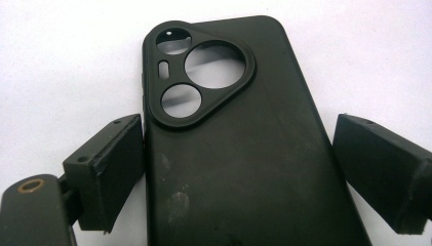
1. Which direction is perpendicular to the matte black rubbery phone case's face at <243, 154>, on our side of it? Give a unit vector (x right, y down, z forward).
[0.01, -0.43, -0.90]
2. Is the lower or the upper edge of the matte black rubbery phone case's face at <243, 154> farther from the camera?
upper
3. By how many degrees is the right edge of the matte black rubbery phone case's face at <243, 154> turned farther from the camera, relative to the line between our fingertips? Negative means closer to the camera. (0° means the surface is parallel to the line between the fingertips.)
0
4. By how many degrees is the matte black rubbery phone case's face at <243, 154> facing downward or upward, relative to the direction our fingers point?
43 degrees up
